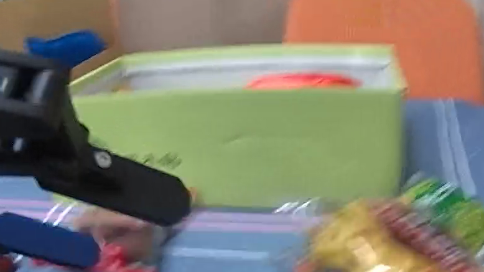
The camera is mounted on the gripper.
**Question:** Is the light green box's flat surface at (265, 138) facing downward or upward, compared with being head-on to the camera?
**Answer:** downward

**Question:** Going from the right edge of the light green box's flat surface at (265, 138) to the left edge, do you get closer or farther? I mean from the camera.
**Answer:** farther

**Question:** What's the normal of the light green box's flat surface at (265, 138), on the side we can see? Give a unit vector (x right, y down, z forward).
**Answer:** (-0.26, 0.38, -0.89)

